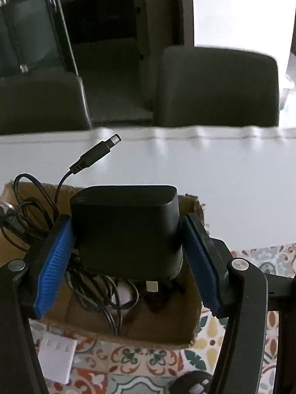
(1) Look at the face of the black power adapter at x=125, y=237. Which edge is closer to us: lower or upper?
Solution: Upper
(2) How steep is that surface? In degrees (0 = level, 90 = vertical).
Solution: 54 degrees
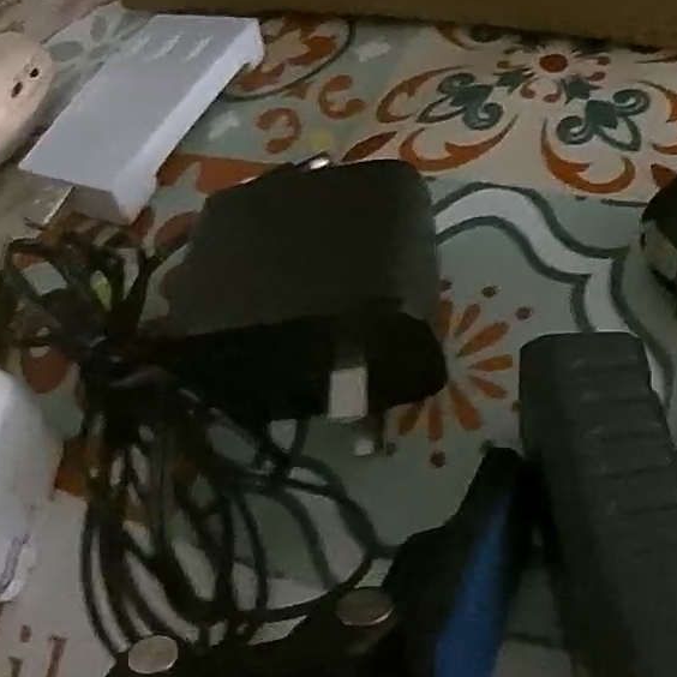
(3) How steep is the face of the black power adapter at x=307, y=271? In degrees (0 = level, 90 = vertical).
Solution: 2 degrees
